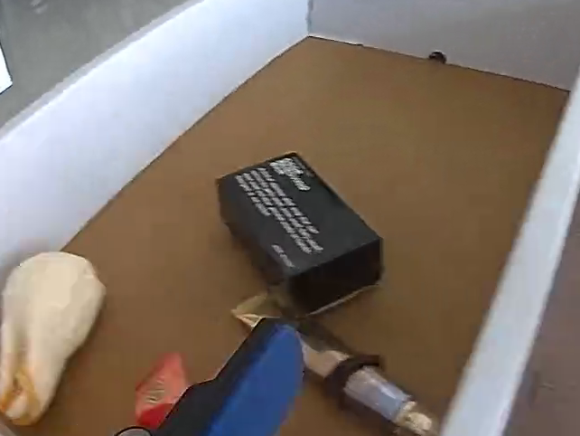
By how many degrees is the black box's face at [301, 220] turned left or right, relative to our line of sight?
left by 13°
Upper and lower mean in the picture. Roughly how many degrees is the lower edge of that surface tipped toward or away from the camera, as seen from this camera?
toward the camera by 46°
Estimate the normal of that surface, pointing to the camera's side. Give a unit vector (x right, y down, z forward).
(-0.17, -0.72, -0.68)
